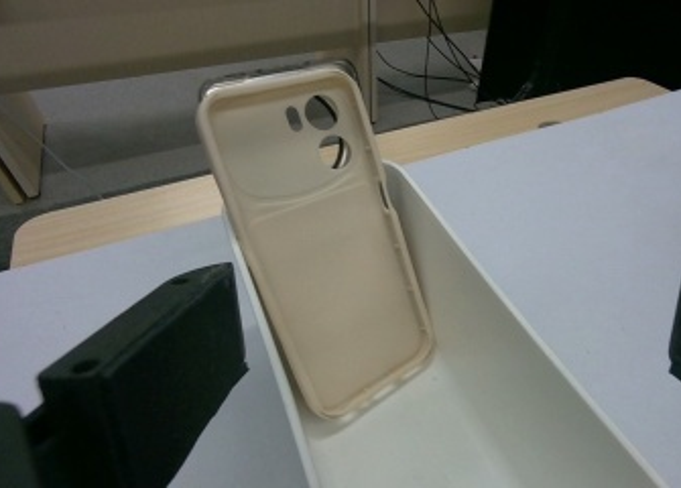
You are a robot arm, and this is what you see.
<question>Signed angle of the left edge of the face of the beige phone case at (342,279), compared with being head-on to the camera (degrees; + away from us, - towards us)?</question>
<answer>-22</answer>
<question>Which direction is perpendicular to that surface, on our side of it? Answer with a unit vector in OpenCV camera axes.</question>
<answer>x=0.36, y=0.03, z=-0.93</answer>
